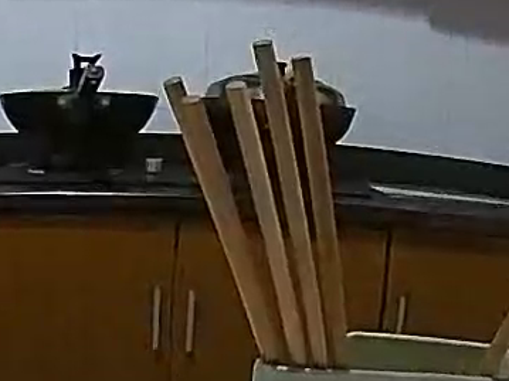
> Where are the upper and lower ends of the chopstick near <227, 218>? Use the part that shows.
<175, 77> and <275, 360>
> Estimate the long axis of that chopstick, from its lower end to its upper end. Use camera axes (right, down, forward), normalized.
[-0.27, -0.87, -0.40]
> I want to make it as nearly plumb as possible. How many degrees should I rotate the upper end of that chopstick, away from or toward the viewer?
Turn it 22° away from the viewer.
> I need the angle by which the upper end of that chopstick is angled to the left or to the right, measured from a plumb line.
22° left.
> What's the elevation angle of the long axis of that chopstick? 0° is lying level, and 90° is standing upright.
61°.
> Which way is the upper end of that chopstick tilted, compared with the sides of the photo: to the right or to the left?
Left.
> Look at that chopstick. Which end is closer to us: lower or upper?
Upper.
